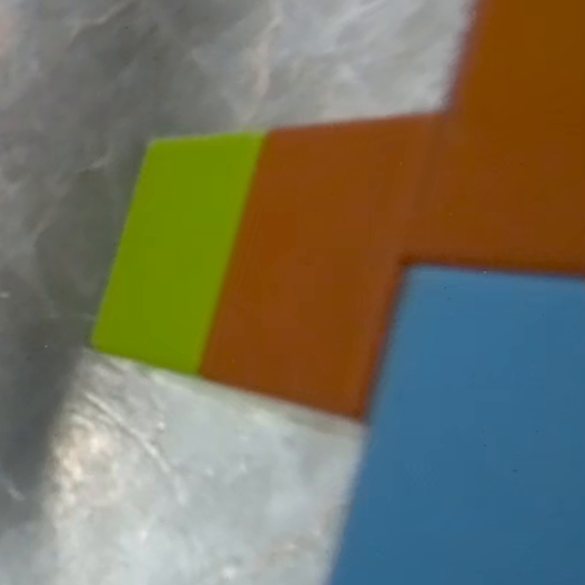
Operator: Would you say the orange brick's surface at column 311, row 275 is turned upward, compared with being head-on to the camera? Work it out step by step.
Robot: Normal (right, down, forward): x=-0.63, y=-0.22, z=-0.75
Result: yep
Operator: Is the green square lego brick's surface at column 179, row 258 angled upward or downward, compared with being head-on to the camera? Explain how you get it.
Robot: Normal (right, down, forward): x=-0.65, y=-0.25, z=-0.72
Result: upward
